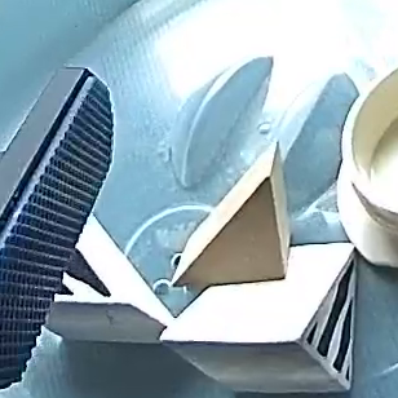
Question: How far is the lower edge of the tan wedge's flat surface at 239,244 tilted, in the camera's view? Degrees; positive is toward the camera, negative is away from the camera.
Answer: -28

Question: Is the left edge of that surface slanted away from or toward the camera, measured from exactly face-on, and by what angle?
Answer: 2 degrees away

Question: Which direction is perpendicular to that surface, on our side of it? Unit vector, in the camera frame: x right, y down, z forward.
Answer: x=-0.07, y=0.41, z=-0.91

